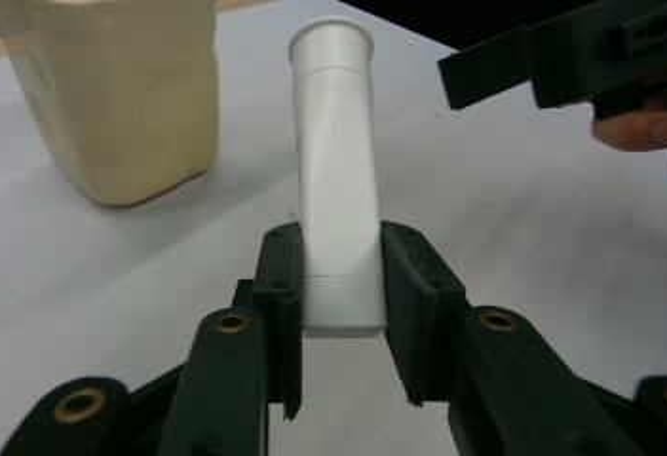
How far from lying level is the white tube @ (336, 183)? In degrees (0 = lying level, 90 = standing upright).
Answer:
24°
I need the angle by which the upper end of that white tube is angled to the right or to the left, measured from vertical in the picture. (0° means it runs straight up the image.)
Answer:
4° left
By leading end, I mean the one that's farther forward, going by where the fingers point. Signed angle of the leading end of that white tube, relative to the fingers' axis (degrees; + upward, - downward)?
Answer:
52
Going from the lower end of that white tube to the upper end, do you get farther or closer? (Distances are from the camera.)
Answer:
farther
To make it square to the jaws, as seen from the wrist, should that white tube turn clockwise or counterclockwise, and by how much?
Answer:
turn it 3° CW
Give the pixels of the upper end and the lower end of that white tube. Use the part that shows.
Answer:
(325, 17) and (347, 336)
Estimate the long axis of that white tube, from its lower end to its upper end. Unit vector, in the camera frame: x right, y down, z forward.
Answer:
[-0.06, -0.94, 0.34]
